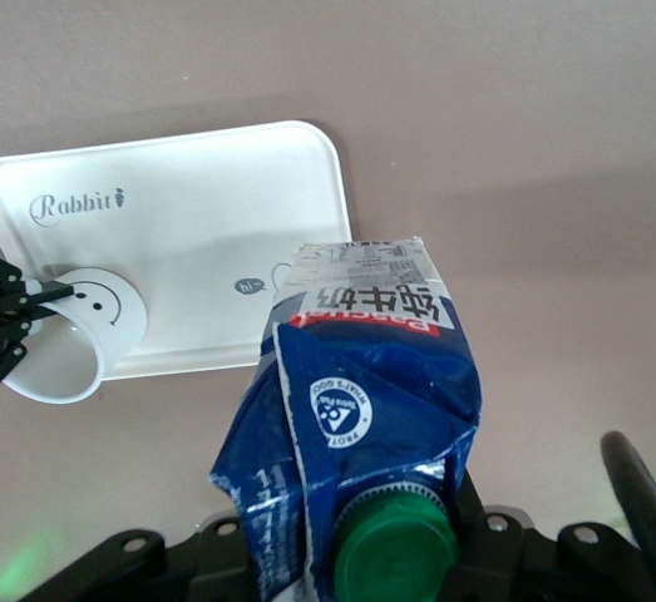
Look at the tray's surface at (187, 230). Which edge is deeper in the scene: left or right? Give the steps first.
Normal (right, down, forward): [-0.12, 0.44, -0.89]
Result: Left.
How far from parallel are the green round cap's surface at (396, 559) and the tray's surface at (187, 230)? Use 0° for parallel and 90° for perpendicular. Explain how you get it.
Normal (right, down, forward): [0.06, 0.18, -0.98]
Other normal: [-0.12, 0.44, -0.89]
Result: 19 deg.
